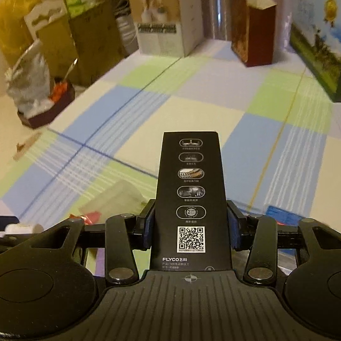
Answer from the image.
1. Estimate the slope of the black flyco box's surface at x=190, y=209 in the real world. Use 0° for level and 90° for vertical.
7 deg
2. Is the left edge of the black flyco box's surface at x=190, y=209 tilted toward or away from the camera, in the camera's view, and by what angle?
Away from the camera by 3 deg
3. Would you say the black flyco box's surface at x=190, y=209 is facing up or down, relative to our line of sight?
Up
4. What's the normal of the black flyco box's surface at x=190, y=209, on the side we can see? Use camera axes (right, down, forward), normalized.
(-0.10, -0.68, -0.72)
